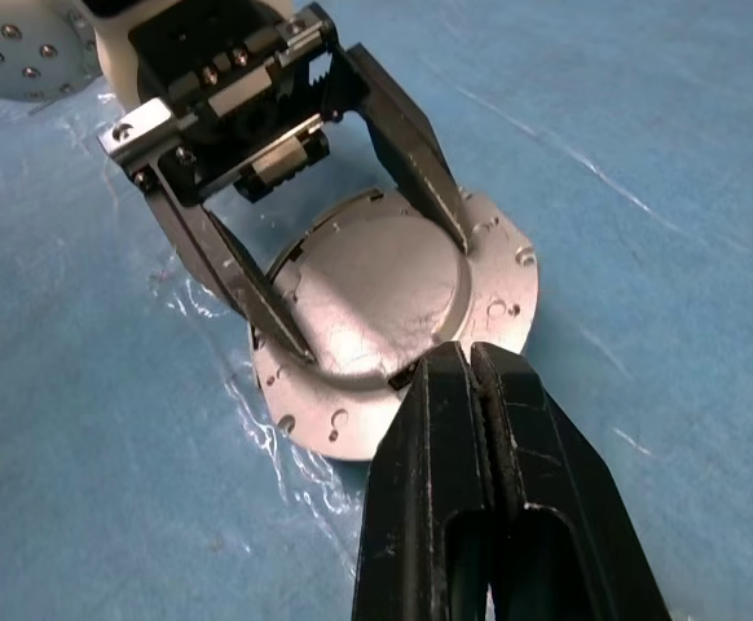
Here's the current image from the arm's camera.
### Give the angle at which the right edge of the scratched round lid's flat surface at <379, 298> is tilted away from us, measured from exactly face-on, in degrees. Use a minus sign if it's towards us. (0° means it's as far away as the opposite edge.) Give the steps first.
Normal (right, down, forward): [-0.30, -0.47, -0.83]
Result: -20

